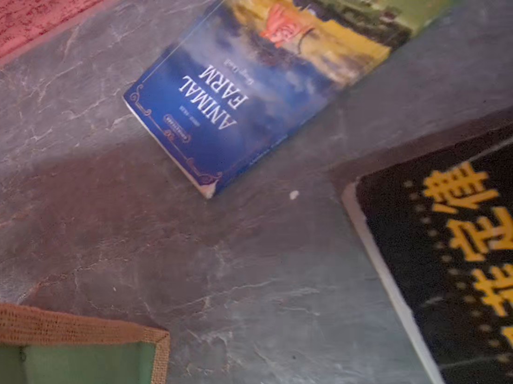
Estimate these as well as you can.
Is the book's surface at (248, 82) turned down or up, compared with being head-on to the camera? Up.
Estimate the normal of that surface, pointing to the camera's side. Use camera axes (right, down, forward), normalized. [0.00, -0.36, -0.93]
